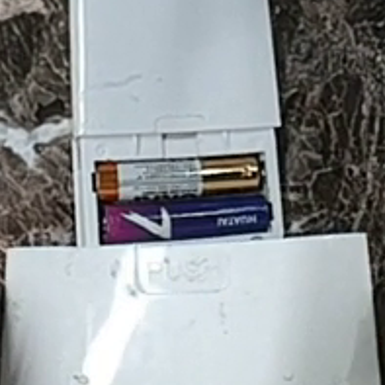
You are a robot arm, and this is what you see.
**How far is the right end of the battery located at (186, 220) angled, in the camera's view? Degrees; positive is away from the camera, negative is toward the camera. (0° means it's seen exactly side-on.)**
11

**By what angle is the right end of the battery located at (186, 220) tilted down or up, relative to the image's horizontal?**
Up by 4 deg

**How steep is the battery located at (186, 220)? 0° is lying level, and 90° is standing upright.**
1 deg

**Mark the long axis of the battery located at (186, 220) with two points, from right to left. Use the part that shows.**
(271, 212) and (101, 225)

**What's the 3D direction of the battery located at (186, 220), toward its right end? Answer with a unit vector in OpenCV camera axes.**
(0.98, -0.07, 0.20)

